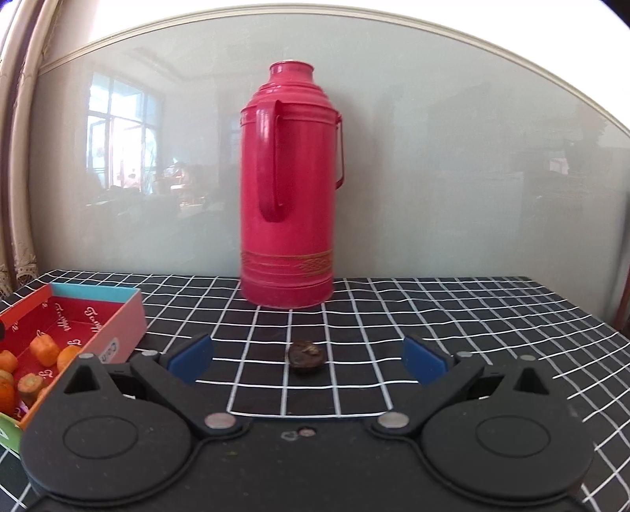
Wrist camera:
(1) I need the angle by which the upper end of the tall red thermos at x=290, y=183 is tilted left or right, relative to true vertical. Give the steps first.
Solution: Ends: upper x=295, y=60; lower x=287, y=308
Axis, lower to upper (right, down, forward): x=0.05, y=-0.95, z=-0.31
Up: x=0.04, y=-0.96, z=-0.28
Result: Right by 1 degree.
